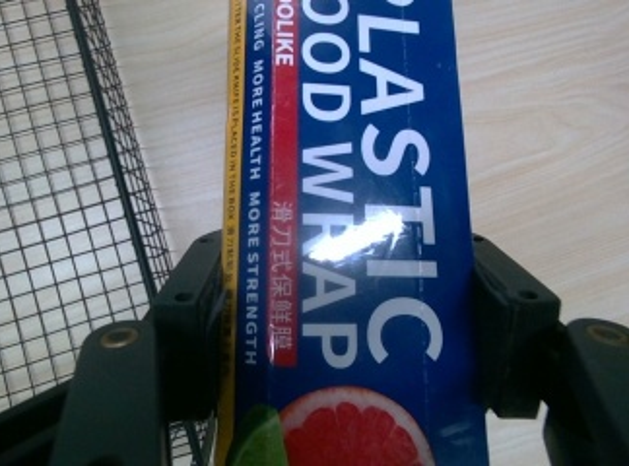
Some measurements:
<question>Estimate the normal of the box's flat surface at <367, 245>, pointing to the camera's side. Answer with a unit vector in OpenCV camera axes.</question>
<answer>x=0.21, y=-0.20, z=-0.96</answer>
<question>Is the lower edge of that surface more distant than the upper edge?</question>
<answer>no</answer>
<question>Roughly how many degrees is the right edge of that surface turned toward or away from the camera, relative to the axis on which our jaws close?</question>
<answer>10 degrees away from the camera</answer>
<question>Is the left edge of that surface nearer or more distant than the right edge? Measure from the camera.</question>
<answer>nearer</answer>
